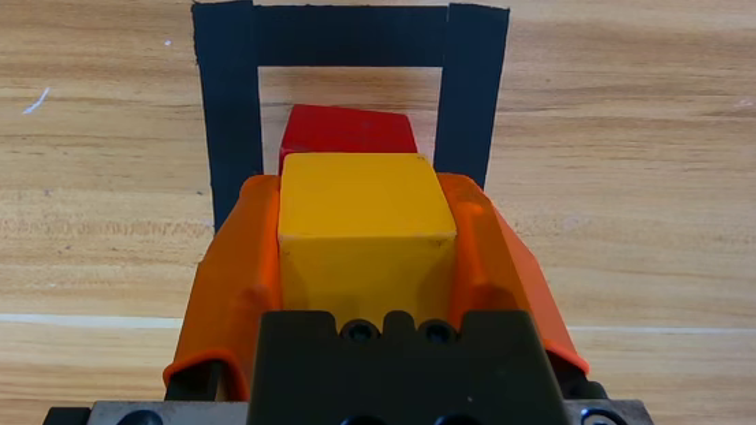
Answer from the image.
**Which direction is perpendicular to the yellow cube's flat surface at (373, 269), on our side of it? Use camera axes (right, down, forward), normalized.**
x=0.09, y=0.49, z=-0.86

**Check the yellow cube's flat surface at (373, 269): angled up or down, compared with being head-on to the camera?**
Down.

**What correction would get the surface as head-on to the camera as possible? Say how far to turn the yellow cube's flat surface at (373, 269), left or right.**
Turn it 6° left.

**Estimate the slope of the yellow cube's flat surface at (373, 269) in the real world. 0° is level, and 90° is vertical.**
2°.

